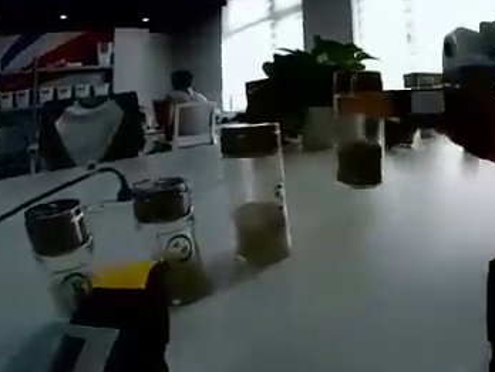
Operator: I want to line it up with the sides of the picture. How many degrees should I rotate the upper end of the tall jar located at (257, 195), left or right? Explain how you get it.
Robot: Ends: upper (251, 123); lower (266, 266)
Result: turn it right by 6°
